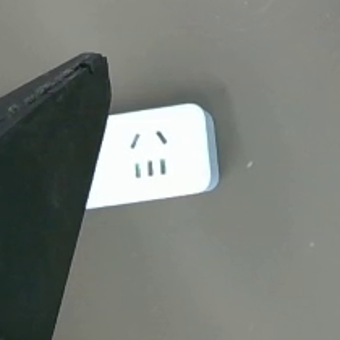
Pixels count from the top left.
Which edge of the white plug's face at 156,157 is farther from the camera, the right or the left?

The left edge

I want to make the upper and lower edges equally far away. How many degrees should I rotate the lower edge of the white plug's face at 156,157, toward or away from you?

Turn it away from me by 1 degree

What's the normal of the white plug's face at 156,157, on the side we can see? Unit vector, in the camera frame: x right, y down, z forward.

[-0.27, -0.01, -0.96]

